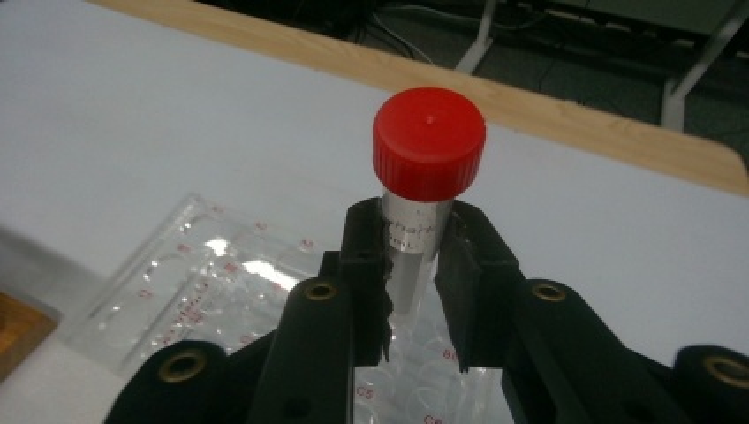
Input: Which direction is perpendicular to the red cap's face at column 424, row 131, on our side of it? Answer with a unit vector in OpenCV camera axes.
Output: x=-0.02, y=-0.51, z=-0.86
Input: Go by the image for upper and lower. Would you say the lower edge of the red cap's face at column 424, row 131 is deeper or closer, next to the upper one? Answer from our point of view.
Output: closer
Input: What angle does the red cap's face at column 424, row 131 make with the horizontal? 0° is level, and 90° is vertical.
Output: 8°
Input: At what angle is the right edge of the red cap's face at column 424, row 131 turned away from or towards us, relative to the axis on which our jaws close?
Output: towards us by 2°
